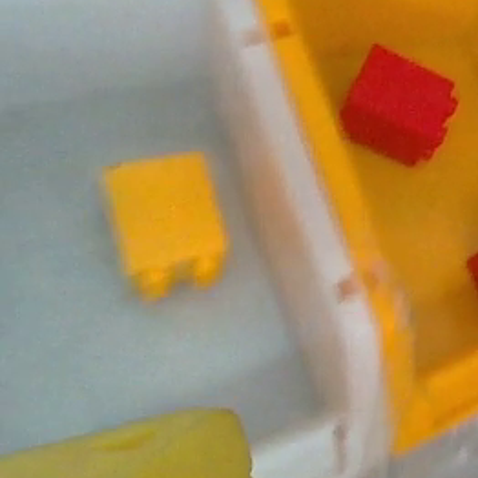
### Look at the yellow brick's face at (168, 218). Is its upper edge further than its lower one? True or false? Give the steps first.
Normal (right, down, forward): x=0.06, y=-0.27, z=-0.96
Result: true

